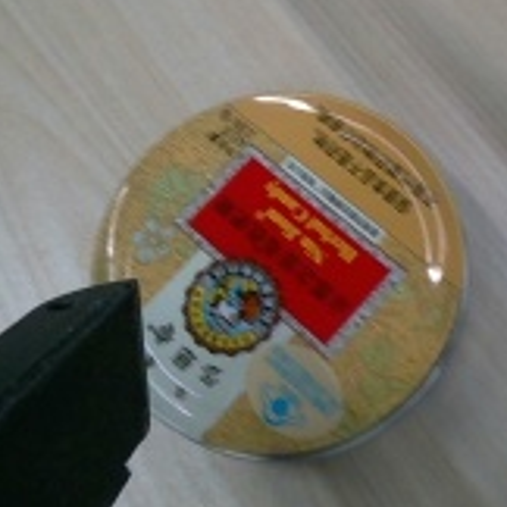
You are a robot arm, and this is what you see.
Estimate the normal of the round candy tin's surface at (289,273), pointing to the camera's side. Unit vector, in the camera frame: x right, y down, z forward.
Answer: x=-0.24, y=-0.30, z=-0.93
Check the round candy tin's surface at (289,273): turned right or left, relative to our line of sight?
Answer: left
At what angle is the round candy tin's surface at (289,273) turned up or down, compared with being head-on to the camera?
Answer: 16 deg up
